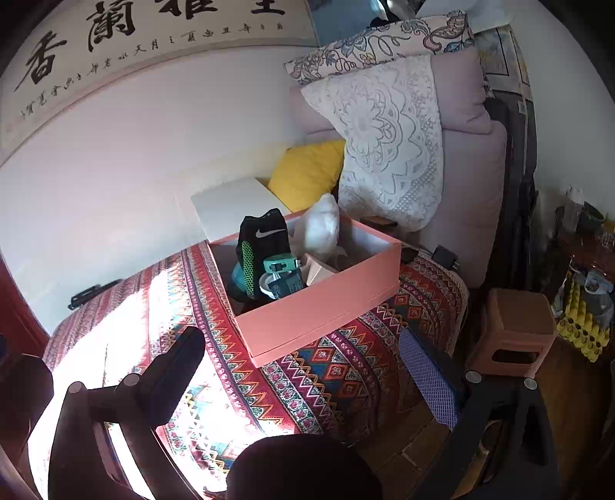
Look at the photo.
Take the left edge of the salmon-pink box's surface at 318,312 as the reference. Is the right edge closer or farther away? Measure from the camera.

Farther away.

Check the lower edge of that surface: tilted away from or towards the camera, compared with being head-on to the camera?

Away.

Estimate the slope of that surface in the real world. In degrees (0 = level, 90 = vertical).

85 deg.

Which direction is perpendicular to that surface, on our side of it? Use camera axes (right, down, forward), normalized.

x=0.50, y=0.42, z=-0.76

